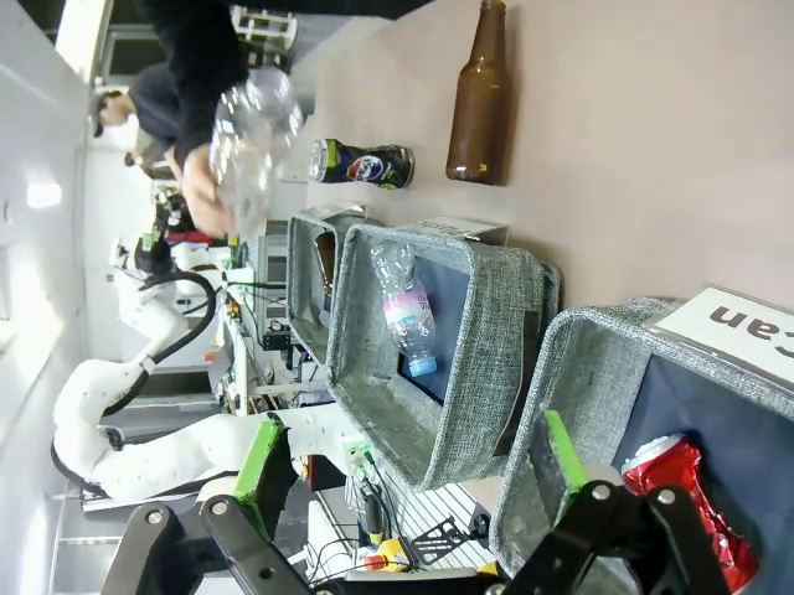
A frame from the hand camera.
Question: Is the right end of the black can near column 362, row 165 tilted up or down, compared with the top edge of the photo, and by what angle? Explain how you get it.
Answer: Ends: right column 414, row 173; left column 310, row 158
Result: 8 degrees down

